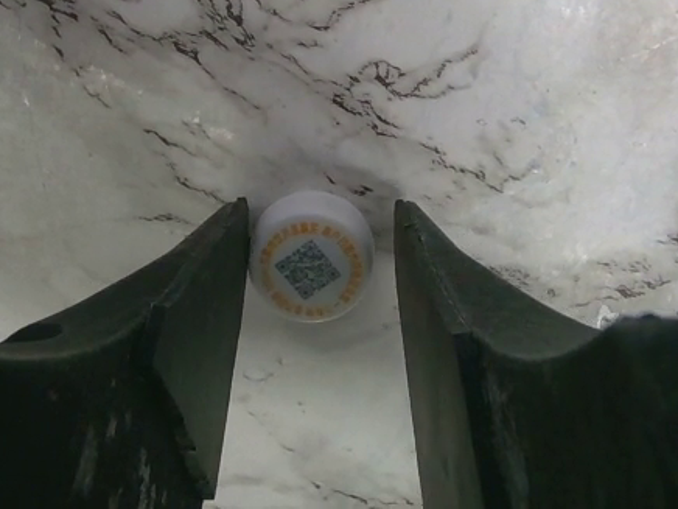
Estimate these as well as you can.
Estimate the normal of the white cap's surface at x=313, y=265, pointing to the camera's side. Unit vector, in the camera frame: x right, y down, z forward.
[0.01, 0.39, -0.92]
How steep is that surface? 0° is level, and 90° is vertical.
4°
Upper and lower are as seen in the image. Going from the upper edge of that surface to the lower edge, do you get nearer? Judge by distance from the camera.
no
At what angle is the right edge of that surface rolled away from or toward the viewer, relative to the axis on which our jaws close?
away from the viewer by 1°
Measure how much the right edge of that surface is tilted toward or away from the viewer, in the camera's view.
toward the viewer by 2°
